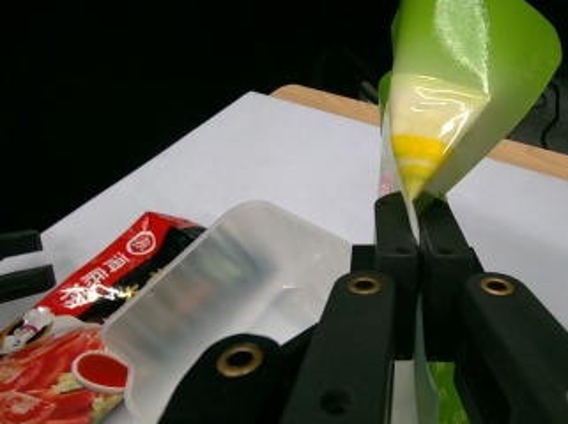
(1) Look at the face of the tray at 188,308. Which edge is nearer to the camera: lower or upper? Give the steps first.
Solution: Normal (right, down, forward): x=0.70, y=0.33, z=-0.63
Result: Upper
